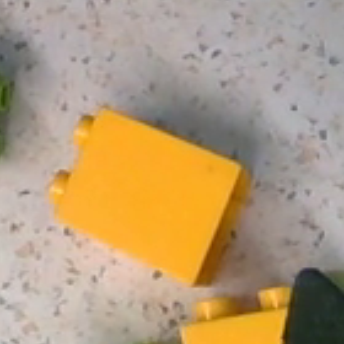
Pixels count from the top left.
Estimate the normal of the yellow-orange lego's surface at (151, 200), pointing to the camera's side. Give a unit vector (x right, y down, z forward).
(-0.15, -0.11, -0.98)
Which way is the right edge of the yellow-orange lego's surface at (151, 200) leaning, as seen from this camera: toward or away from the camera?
Toward the camera.
